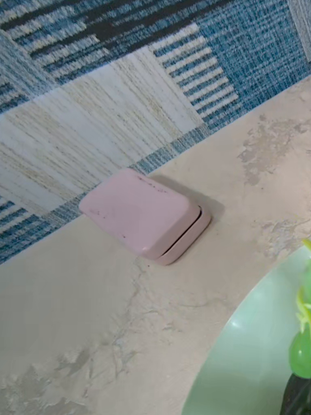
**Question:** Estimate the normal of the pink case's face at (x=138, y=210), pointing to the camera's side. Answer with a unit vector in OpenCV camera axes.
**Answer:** (-0.65, -0.59, -0.48)

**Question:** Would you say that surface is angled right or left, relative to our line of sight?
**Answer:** left

